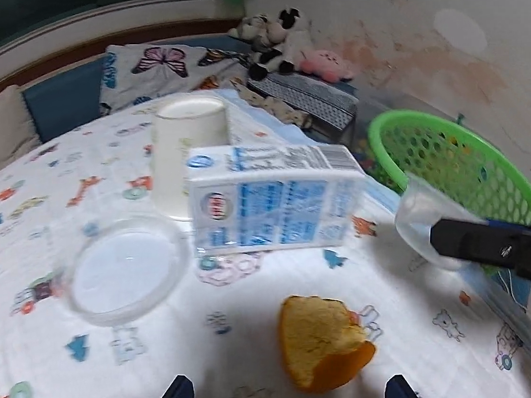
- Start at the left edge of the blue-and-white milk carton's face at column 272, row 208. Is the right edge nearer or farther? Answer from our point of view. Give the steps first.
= Normal (right, down, forward): (0.16, 0.61, -0.78)
Result: Farther
